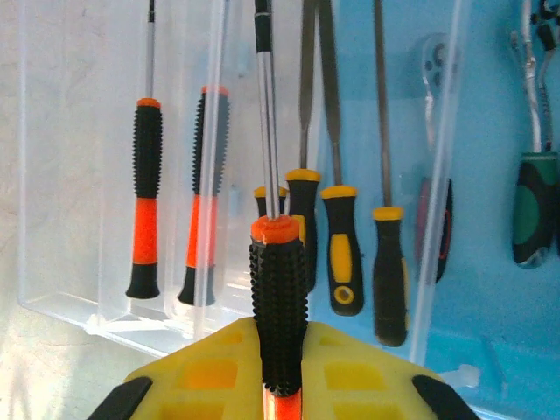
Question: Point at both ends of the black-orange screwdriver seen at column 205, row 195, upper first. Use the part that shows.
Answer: column 215, row 85 and column 195, row 304

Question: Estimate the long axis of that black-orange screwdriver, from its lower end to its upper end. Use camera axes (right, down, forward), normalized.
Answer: x=0.10, y=-0.99, z=-0.05

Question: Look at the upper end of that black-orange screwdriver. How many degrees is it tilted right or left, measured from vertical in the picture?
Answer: 5 deg right.

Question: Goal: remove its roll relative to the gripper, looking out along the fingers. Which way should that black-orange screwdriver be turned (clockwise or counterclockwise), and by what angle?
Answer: Turn it 7 deg counterclockwise.

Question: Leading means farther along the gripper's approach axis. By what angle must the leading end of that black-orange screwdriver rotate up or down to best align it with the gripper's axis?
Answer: Turn it 67 deg down.

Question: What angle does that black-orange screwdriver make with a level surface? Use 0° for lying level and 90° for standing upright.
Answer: 3 deg.

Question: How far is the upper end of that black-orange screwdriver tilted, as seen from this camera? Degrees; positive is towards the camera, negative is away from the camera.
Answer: 2

